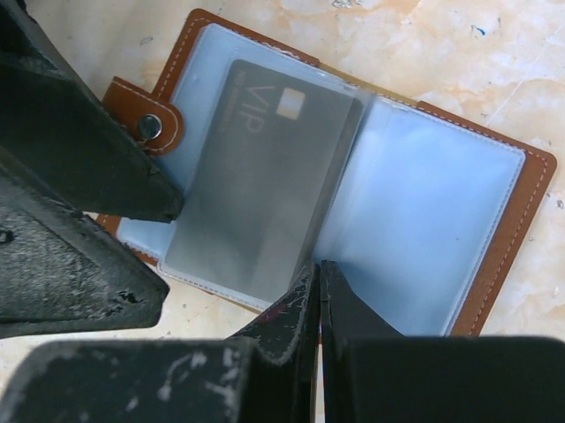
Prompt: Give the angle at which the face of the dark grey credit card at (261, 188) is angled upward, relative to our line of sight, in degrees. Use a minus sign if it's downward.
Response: 3

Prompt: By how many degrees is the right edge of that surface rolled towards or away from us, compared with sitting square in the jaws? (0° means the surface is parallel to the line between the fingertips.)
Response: towards by 2°

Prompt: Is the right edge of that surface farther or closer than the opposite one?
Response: closer

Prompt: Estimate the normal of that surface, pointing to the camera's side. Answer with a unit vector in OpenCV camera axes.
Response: (-0.16, 0.01, -0.99)

